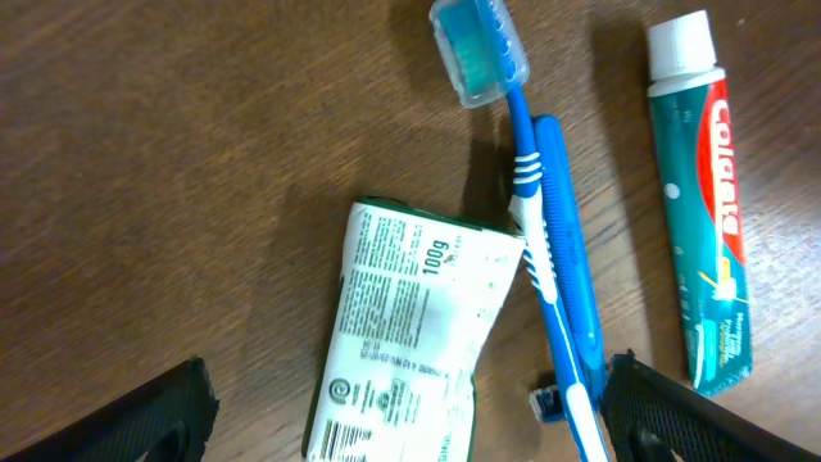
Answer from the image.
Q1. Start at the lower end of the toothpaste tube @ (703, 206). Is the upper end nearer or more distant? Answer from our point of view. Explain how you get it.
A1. Ends: upper (679, 17); lower (725, 396)
Axis, lower to upper (right, down, forward): (-0.28, -0.93, -0.23)
Result: Nearer

